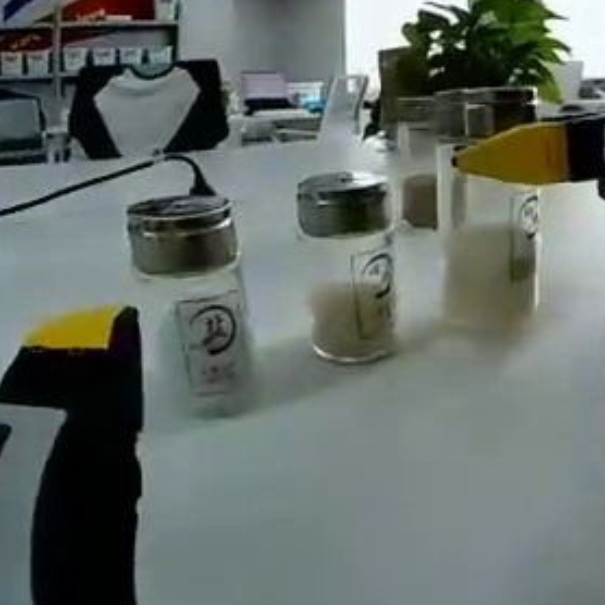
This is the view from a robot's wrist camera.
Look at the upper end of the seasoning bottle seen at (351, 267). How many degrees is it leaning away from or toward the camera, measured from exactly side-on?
Toward by 18°.
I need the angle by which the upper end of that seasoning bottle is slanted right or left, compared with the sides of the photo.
Left by 4°.
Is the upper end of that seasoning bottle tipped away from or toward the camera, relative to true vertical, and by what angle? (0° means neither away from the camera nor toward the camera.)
Away by 5°.
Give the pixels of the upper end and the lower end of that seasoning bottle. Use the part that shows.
(345, 173) and (358, 361)
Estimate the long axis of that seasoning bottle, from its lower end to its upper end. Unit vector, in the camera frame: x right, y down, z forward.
[-0.08, -0.93, -0.37]
